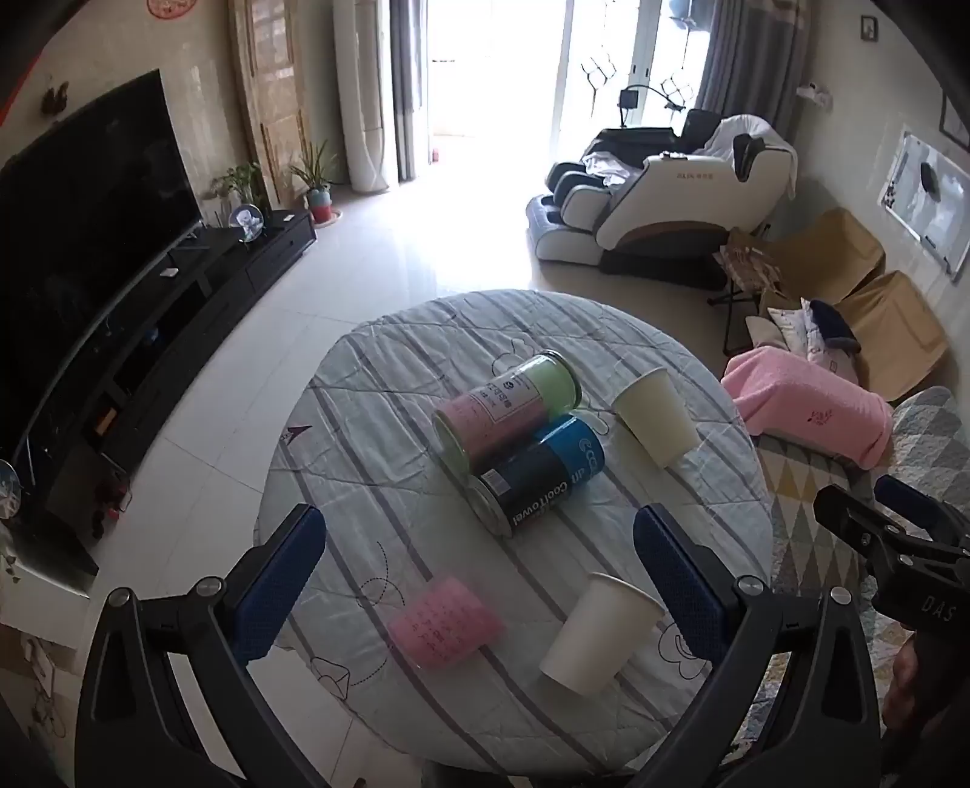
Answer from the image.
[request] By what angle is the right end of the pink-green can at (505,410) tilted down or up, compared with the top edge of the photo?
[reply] 32 degrees up
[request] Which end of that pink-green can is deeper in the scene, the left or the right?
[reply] The right end
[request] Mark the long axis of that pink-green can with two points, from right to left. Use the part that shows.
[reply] (571,368) and (439,451)
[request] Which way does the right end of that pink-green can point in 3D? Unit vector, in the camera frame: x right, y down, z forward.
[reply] x=0.80, y=-0.47, z=0.36
